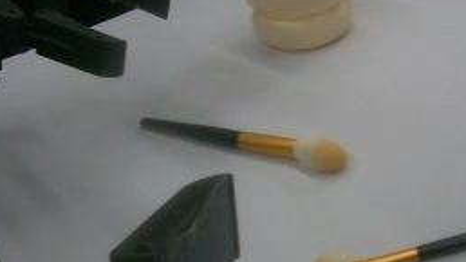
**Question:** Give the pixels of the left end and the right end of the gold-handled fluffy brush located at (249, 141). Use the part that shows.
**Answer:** (141, 121) and (346, 159)

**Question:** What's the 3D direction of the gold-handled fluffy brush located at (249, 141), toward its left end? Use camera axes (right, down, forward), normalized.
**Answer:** x=-0.75, y=-0.13, z=0.65

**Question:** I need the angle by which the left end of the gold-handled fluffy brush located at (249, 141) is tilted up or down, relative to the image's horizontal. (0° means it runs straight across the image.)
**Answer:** 10° up

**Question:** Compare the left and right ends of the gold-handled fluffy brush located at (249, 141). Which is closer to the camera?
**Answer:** Right

